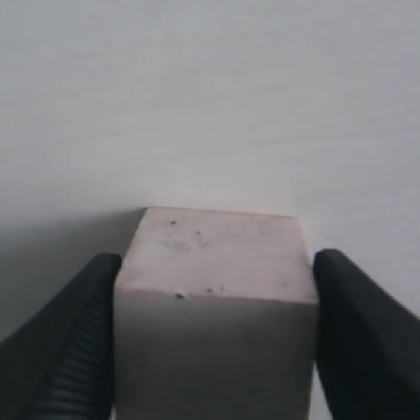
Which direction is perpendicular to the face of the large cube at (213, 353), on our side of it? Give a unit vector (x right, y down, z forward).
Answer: (-0.03, 0.36, -0.93)
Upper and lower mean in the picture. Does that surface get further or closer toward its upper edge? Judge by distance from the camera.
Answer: closer
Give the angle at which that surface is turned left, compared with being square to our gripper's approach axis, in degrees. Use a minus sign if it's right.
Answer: 2
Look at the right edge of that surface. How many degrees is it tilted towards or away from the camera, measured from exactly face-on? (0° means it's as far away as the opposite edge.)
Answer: towards by 2 degrees
